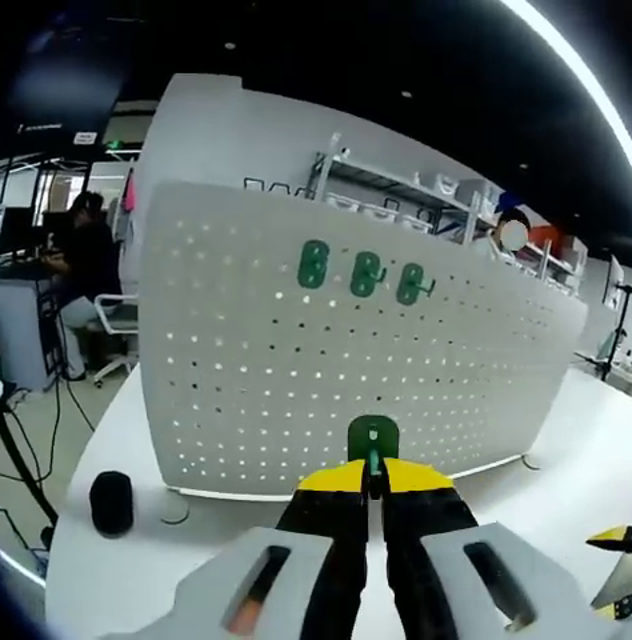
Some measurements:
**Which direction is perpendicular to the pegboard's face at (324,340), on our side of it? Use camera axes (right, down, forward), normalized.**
x=0.18, y=0.29, z=-0.94

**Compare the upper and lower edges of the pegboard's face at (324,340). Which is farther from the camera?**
the lower edge

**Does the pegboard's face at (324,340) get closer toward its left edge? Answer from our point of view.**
yes

